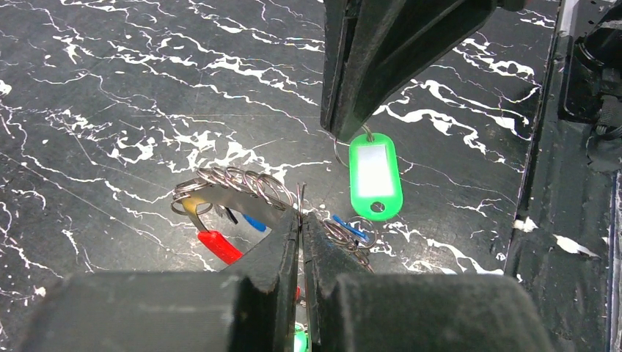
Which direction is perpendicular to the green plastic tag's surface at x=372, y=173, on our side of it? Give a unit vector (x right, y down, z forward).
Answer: [-0.13, -0.48, -0.87]
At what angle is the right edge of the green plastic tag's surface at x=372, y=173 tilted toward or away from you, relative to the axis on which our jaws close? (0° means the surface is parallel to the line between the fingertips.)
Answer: toward me by 9 degrees
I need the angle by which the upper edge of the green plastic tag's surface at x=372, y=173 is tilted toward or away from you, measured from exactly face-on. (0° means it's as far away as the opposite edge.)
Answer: away from me by 29 degrees
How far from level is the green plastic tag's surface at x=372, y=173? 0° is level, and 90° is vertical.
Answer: 8 degrees
